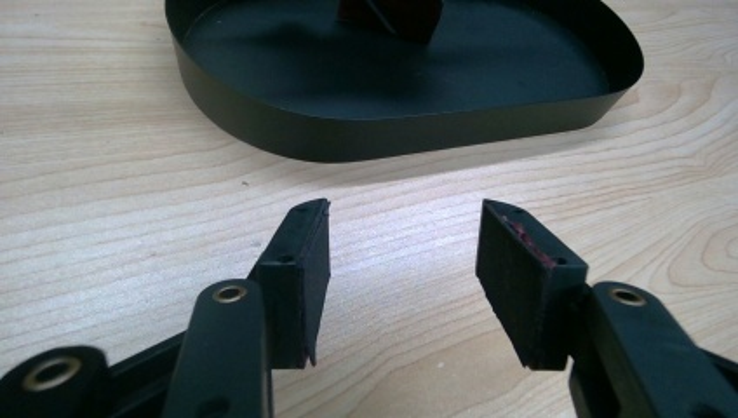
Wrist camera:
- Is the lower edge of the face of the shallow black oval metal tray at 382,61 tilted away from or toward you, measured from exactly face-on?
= toward me
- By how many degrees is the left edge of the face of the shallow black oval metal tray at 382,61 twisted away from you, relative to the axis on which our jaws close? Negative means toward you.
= -12
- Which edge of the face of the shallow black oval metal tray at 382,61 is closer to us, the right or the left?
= the left edge
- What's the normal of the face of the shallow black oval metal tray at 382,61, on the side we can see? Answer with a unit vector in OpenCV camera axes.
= (0.21, -0.52, -0.83)
